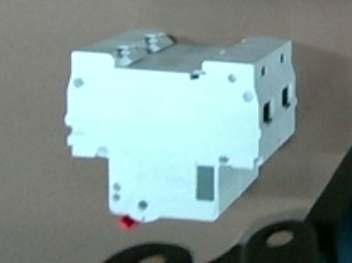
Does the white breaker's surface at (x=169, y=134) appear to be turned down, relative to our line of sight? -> Yes.
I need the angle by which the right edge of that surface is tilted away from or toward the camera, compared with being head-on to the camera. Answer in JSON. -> {"direction": "toward", "degrees": 32}
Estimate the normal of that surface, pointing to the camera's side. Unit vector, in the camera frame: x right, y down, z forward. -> [-0.49, 0.36, -0.79]
